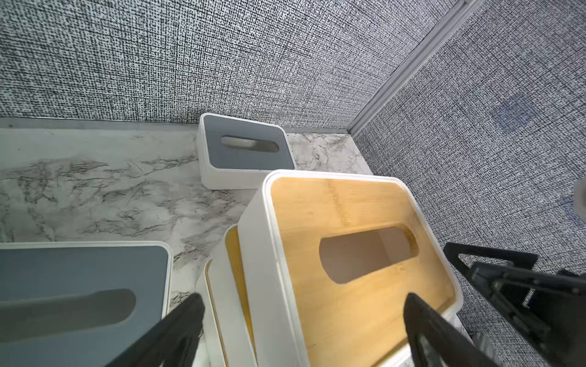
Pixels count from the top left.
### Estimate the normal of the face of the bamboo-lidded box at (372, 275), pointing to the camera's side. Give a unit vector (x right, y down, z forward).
x=0.46, y=-0.49, z=-0.74

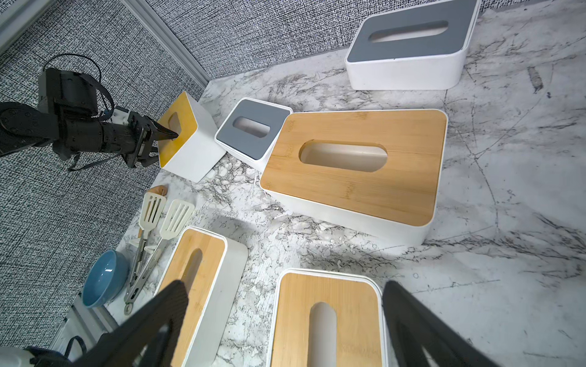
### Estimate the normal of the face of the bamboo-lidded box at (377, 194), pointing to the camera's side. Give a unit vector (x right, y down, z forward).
x=-0.41, y=-0.43, z=-0.81

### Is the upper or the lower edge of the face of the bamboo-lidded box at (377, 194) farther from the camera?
Upper

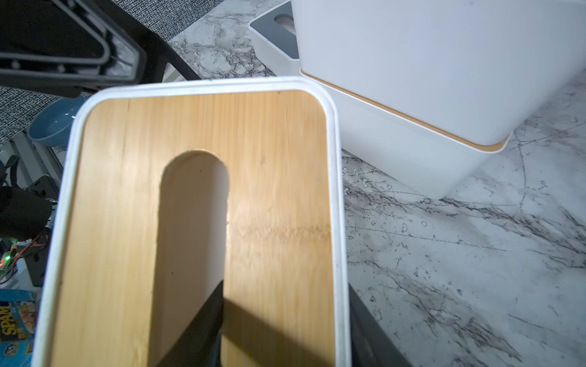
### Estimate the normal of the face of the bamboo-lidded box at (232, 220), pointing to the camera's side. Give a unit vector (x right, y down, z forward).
x=-0.03, y=-0.17, z=-0.99

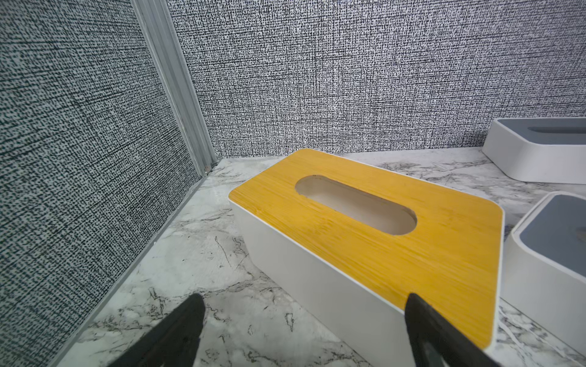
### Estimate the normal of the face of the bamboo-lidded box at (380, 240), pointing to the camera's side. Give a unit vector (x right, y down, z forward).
x=-0.10, y=-0.82, z=-0.56

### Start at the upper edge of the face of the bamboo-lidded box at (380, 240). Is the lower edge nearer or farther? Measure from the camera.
Nearer

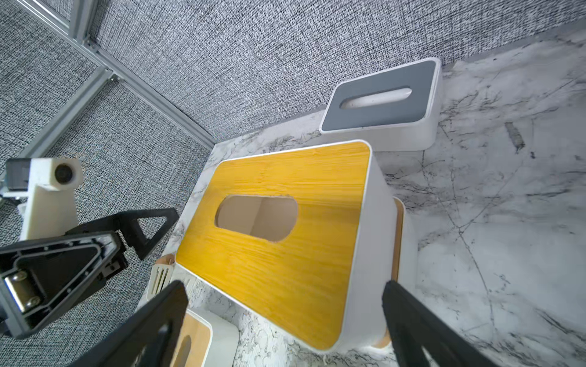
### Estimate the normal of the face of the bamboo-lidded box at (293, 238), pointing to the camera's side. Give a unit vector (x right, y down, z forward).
x=-0.56, y=-0.48, z=-0.68

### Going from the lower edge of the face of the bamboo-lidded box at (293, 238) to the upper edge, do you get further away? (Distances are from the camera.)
Yes

